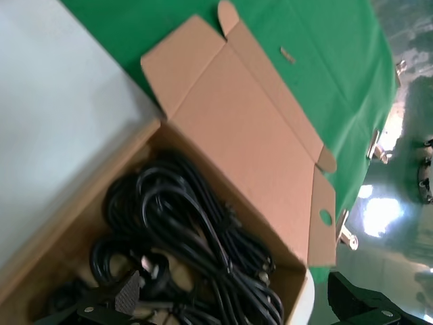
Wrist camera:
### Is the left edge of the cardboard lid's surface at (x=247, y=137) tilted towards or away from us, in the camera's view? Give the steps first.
Normal (right, down, forward): (0.69, -0.31, -0.66)
Result: Towards.

